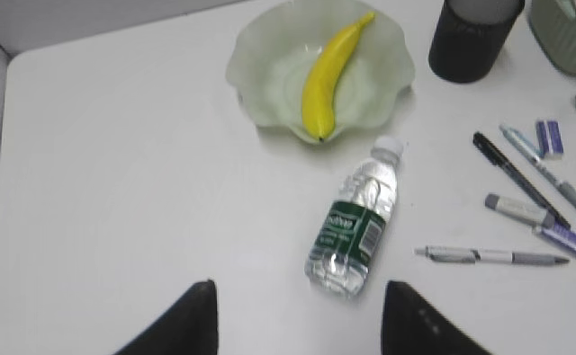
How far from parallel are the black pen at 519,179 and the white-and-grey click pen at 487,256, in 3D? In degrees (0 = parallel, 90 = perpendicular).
51 degrees
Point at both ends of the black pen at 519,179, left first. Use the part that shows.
473,135 and 569,227
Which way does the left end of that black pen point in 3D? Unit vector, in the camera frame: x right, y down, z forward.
x=-0.56, y=-0.73, z=0.38
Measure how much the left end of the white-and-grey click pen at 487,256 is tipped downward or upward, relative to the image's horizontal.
upward by 3 degrees
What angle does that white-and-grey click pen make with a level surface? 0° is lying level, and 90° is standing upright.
1 degree
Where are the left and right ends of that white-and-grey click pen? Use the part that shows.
415,252 and 569,261
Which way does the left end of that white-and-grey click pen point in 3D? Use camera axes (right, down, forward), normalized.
x=-0.99, y=-0.03, z=0.14
